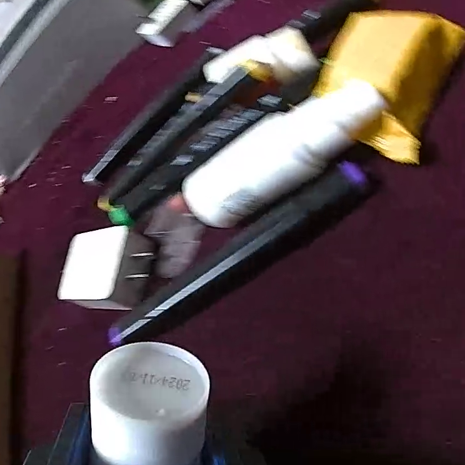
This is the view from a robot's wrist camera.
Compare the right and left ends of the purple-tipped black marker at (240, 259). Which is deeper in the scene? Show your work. Ends: left (112, 346); right (366, 173)
Axis, right to left (right, down, forward): (-0.78, 0.57, 0.26)
Result: Left
